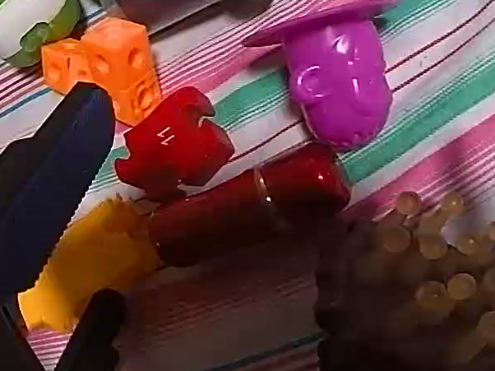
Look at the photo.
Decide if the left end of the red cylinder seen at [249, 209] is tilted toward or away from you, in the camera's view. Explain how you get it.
Ends: left [153, 244]; right [342, 169]
Axis, right to left (right, down, forward): [-0.86, 0.38, 0.35]
Result: Away

